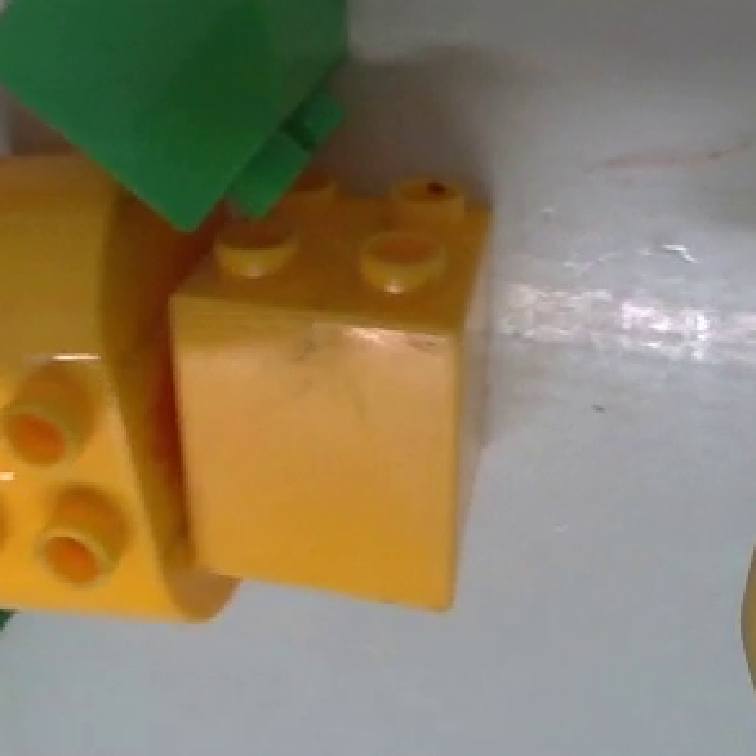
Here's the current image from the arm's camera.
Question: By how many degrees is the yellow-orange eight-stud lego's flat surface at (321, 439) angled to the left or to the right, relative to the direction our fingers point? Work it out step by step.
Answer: Normal (right, down, forward): [-0.21, 0.55, -0.81]
Fingers: [-0.01, -0.59, 0.81]
Result: 13° to the left.

